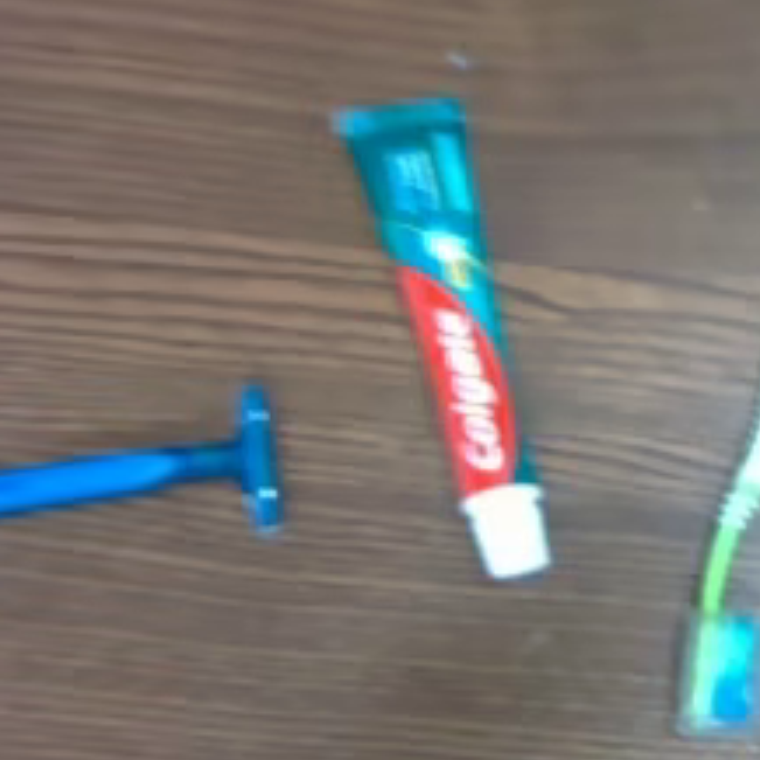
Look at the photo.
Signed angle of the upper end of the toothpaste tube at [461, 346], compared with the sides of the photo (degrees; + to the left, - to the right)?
14
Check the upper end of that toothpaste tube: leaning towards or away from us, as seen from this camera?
Away
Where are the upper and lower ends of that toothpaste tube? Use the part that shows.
[401, 102] and [518, 576]
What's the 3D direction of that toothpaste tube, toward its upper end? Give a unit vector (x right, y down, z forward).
(-0.19, -0.93, 0.33)
